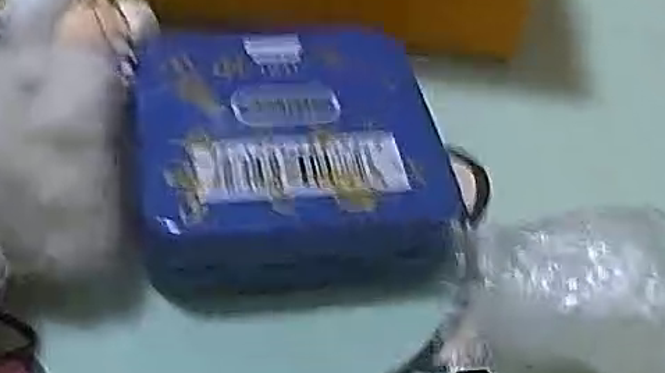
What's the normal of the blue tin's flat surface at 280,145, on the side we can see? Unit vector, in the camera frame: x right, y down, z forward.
[0.12, -0.68, -0.72]
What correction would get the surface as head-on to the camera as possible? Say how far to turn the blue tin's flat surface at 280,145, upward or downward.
Turn it downward by 46°
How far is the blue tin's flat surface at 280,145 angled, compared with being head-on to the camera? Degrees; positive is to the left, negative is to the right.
-6
